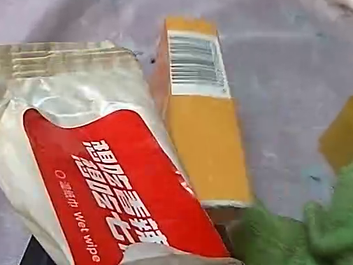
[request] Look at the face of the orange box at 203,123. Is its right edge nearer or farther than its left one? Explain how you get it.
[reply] Normal (right, down, forward): [0.22, -0.64, -0.74]
Result: Farther.
